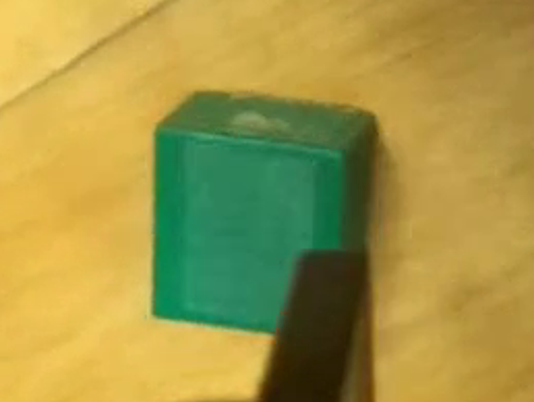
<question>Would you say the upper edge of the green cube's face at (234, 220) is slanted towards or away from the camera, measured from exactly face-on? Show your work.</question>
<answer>Normal (right, down, forward): [-0.26, 0.27, -0.93]
Result: towards the camera</answer>
